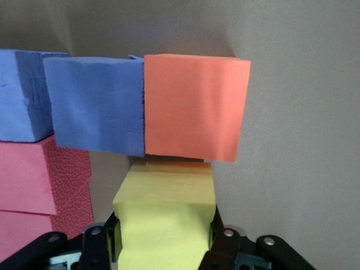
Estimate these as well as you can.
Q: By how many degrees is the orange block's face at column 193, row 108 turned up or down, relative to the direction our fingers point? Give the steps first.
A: Normal (right, down, forward): (-0.11, 0.35, -0.93)
Fingers: (0.01, -0.08, 1.00)
Result: 16 deg down
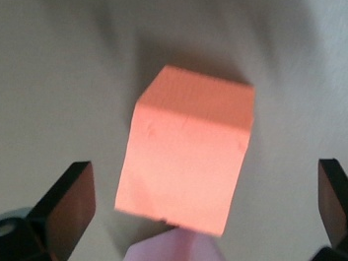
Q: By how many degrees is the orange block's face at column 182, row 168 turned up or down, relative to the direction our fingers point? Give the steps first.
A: Normal (right, down, forward): (-0.25, 0.45, -0.86)
Fingers: (0.13, -0.37, 0.92)
Result: 5 deg down
